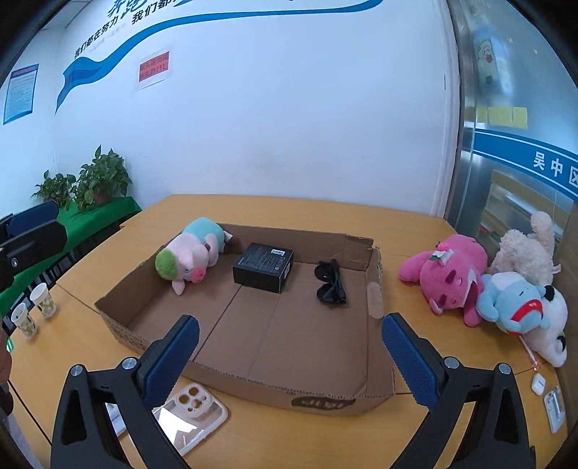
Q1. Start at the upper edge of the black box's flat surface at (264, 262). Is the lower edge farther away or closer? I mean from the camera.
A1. Closer

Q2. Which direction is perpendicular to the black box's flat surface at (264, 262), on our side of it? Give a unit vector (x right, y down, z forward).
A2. [0.05, -0.87, -0.49]

